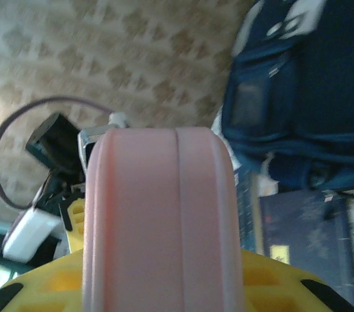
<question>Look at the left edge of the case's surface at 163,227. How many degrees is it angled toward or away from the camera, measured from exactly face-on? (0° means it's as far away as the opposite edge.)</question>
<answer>Toward by 4°</answer>
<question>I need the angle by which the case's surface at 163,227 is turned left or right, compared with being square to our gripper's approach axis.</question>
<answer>Right by 4°</answer>
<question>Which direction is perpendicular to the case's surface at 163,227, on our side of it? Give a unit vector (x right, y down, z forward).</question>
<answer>(0.13, -0.25, -0.96)</answer>
